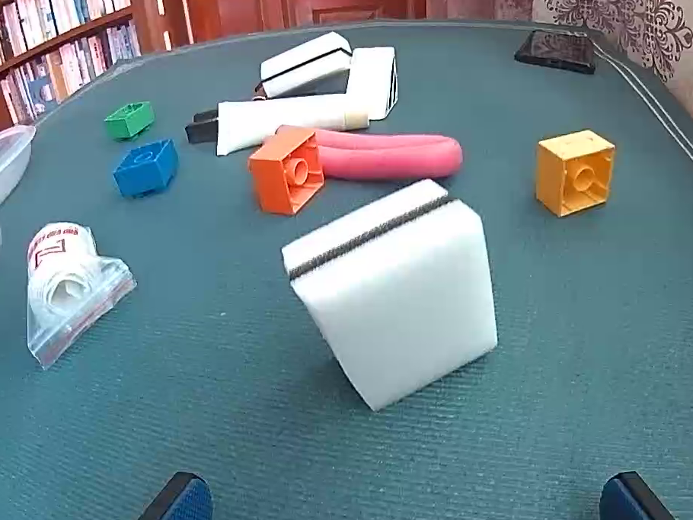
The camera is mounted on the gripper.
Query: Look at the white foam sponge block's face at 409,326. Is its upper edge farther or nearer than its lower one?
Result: nearer
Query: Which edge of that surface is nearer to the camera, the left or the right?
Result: left
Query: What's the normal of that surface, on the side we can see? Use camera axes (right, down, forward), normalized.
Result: (0.35, 0.50, -0.80)
